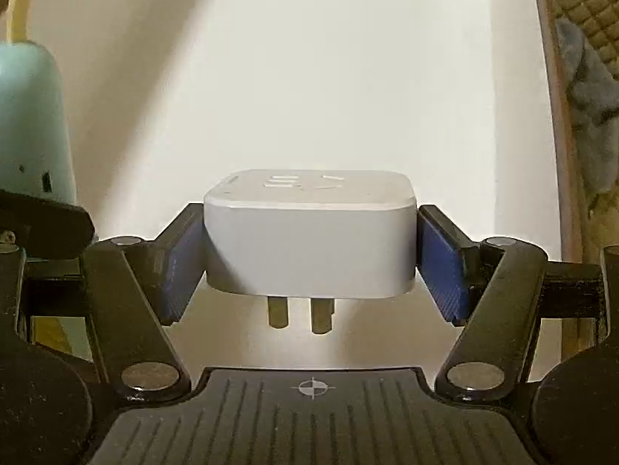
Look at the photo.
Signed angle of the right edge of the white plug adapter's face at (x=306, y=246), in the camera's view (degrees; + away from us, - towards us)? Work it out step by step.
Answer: Normal (right, down, forward): (-0.12, 0.39, -0.91)
Result: -8
